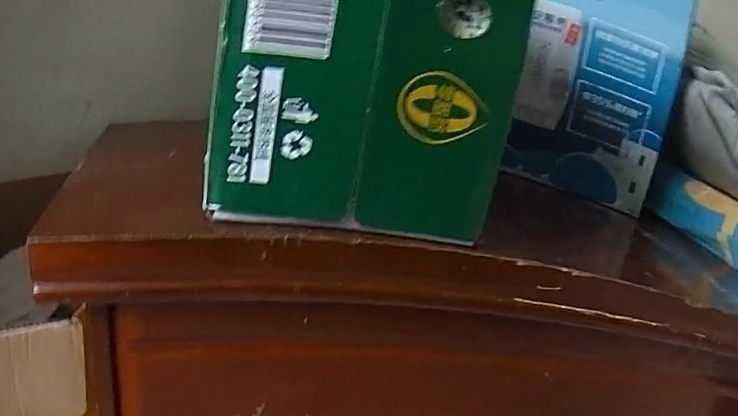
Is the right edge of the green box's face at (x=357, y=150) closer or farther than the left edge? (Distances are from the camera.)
Farther
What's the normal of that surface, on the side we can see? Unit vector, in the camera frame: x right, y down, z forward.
(0.19, 0.26, -0.95)
